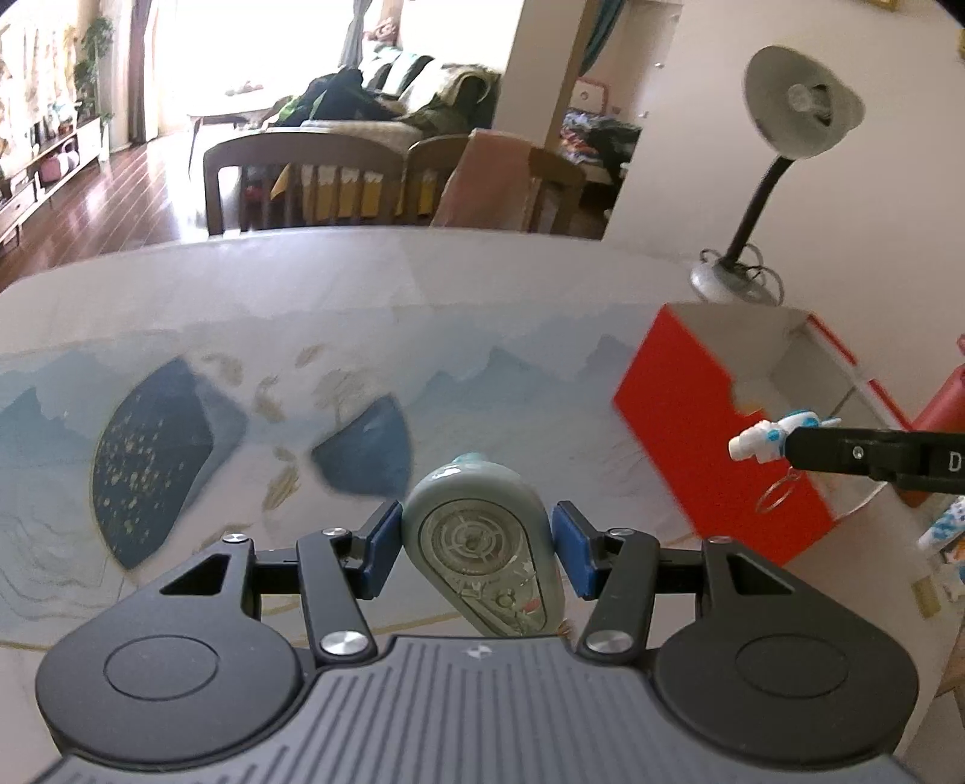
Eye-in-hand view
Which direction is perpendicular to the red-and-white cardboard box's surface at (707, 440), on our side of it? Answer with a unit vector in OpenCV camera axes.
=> [-0.92, 0.10, -0.39]
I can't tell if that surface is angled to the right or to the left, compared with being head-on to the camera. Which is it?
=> to the left
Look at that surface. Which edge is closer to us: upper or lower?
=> the upper edge
